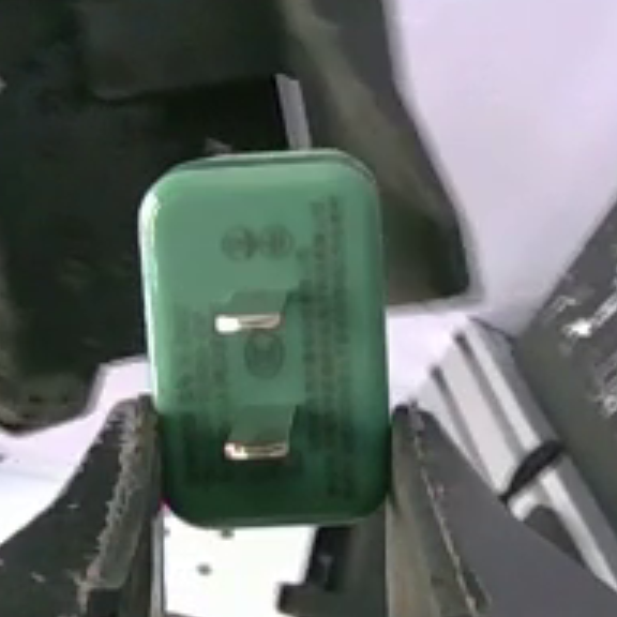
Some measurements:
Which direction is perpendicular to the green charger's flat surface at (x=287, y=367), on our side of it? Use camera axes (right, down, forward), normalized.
x=-0.01, y=0.13, z=-0.99
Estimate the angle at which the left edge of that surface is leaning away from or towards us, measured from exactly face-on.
2 deg away from us.
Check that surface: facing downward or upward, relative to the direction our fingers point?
Upward.
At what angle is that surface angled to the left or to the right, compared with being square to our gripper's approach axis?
1 deg to the left.
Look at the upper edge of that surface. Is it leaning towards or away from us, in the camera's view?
Towards us.
